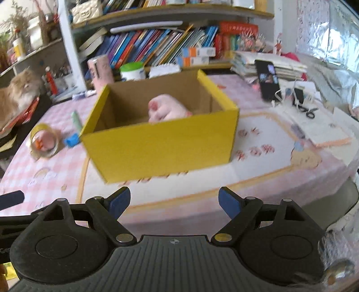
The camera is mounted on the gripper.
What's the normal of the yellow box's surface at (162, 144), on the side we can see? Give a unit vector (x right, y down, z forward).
x=0.18, y=0.67, z=-0.72
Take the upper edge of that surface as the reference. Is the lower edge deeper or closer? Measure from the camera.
deeper
